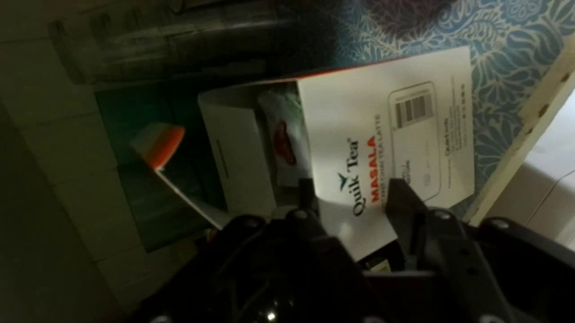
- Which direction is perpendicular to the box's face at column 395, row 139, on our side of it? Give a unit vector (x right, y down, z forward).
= x=0.52, y=0.13, z=-0.84
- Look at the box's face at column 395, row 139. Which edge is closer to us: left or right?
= the left edge
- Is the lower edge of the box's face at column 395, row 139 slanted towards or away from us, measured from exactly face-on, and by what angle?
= 8° away from us
